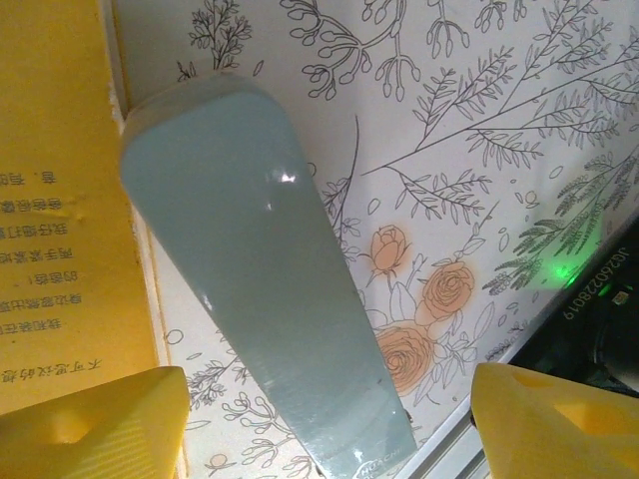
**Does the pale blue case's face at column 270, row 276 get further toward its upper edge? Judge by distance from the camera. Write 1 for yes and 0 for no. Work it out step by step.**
Normal (right, down, forward): [0.28, 0.42, -0.87]
Result: 0

